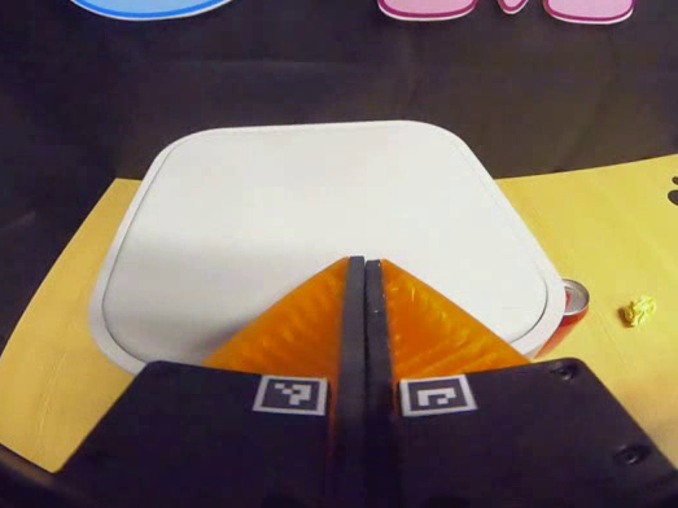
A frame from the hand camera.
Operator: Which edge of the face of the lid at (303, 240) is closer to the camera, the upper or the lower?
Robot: The lower edge.
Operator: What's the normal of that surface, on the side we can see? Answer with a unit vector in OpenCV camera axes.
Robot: x=-0.03, y=-0.66, z=-0.75
